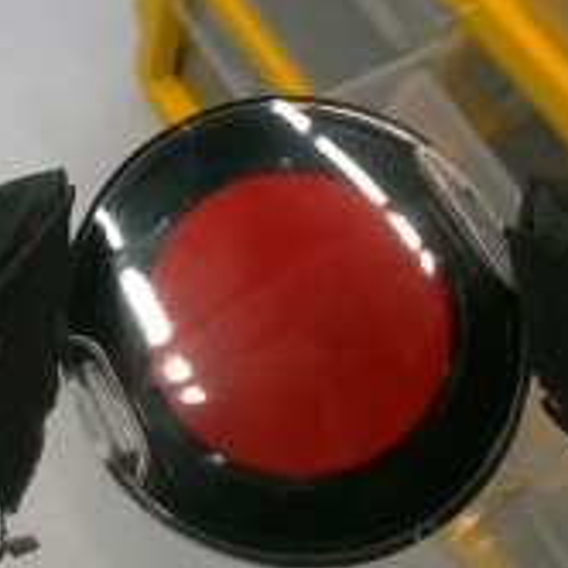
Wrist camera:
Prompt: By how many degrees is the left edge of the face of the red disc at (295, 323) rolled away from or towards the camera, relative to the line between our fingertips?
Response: 1° away from the camera

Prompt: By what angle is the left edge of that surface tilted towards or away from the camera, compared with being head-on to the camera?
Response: 6° towards the camera

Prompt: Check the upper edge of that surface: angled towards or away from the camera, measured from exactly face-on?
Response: away from the camera

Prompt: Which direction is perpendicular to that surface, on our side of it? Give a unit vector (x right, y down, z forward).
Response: x=0.08, y=-0.25, z=-0.97

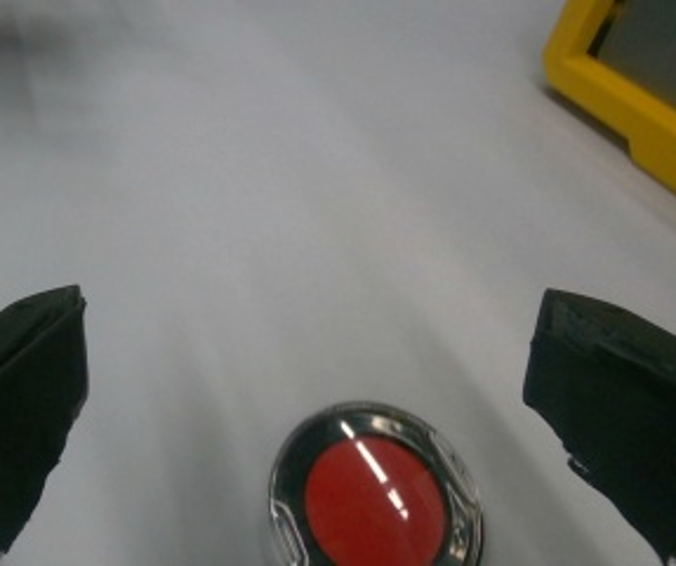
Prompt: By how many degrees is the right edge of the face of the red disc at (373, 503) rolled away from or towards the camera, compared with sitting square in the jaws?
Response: 1° towards the camera

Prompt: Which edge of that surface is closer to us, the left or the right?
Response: the left edge

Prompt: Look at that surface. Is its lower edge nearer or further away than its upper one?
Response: nearer

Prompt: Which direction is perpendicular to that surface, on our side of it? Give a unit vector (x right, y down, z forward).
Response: x=0.12, y=-0.64, z=-0.76

